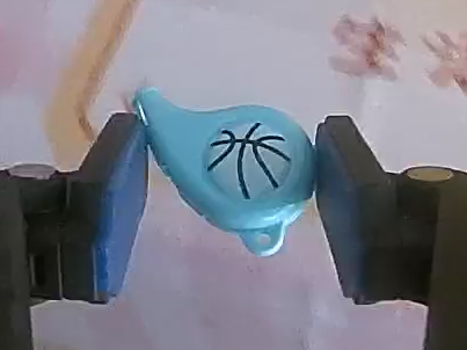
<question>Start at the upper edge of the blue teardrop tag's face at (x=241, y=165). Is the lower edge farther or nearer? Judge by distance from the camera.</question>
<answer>Nearer.</answer>
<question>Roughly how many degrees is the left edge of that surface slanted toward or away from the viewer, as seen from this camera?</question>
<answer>Away from the viewer by 3°.</answer>
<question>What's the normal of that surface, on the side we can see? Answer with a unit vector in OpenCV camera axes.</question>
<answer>[-0.06, -0.37, -0.93]</answer>
